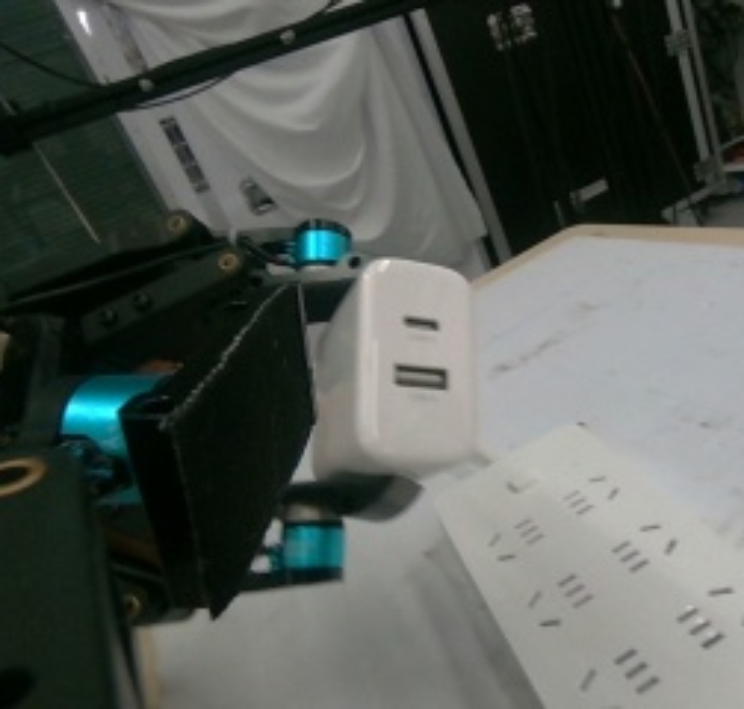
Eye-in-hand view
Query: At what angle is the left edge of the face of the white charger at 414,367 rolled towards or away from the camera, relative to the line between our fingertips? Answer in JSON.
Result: {"direction": "towards", "degrees": 21}
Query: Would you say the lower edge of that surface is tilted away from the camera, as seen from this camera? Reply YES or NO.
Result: NO
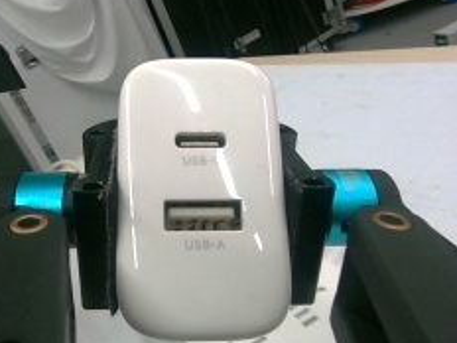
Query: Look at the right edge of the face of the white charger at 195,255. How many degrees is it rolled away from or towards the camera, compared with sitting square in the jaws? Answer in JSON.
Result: {"direction": "towards", "degrees": 3}
